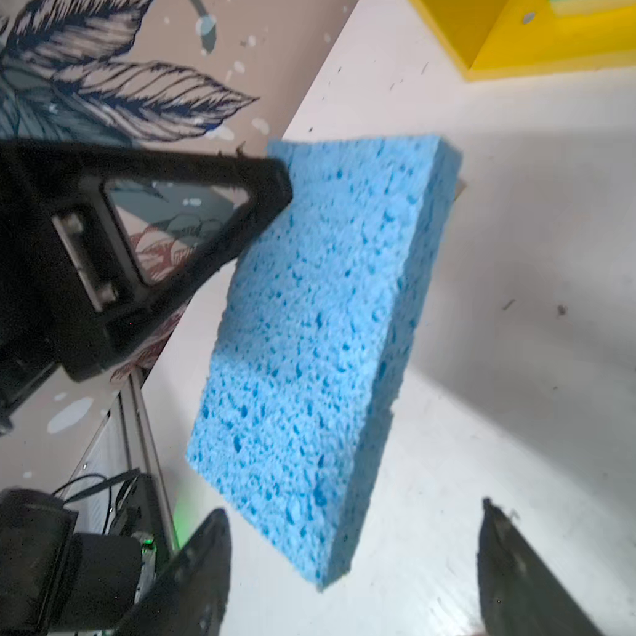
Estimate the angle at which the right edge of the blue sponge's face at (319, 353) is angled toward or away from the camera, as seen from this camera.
45° toward
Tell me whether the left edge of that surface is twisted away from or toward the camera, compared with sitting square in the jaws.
Away
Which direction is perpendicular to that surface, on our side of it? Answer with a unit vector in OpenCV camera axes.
[-0.70, -0.14, -0.70]
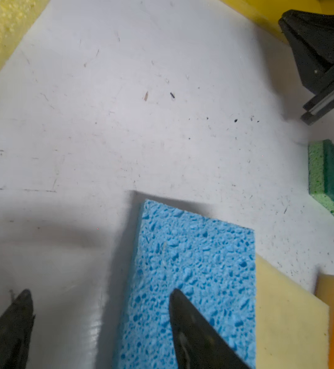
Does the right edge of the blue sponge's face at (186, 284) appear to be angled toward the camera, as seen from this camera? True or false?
False
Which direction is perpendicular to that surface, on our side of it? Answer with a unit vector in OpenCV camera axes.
[0.49, -0.25, -0.83]
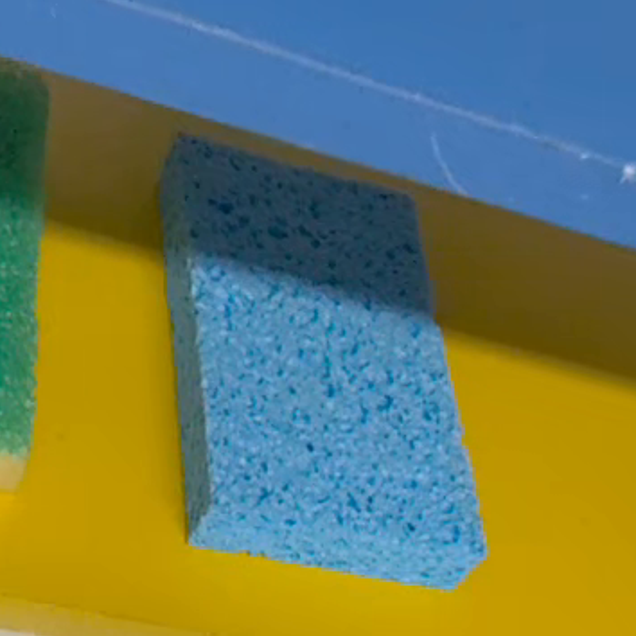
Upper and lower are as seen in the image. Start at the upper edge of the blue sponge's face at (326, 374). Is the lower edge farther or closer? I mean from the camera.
Closer
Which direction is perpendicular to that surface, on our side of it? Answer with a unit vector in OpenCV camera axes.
[0.43, -0.66, -0.62]
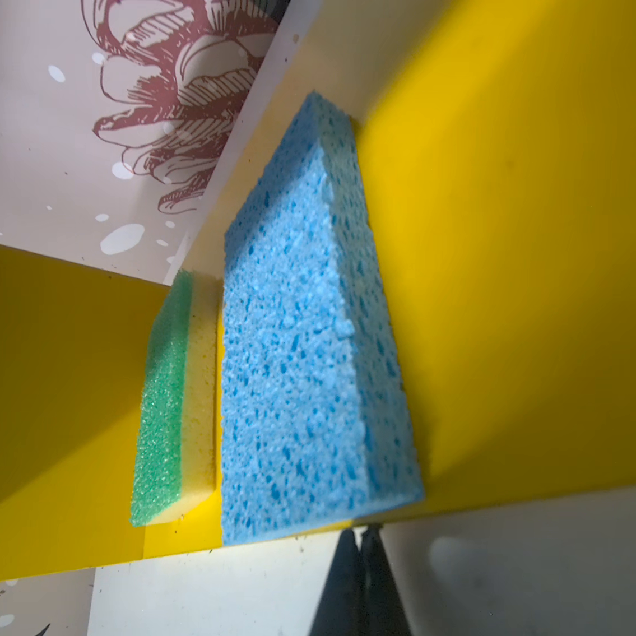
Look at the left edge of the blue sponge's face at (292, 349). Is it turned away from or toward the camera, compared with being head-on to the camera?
Away
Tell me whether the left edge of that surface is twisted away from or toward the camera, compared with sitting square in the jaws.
Away
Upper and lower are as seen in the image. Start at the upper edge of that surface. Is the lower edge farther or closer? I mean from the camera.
Closer
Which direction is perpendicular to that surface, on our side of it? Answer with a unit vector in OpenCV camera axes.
[-0.81, -0.19, -0.56]
